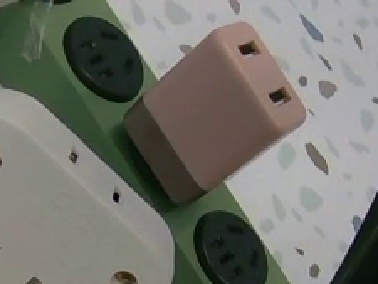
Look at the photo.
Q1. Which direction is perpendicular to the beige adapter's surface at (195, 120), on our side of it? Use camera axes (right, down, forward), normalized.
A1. [-0.43, 0.20, -0.88]

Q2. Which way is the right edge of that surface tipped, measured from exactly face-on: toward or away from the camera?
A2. toward

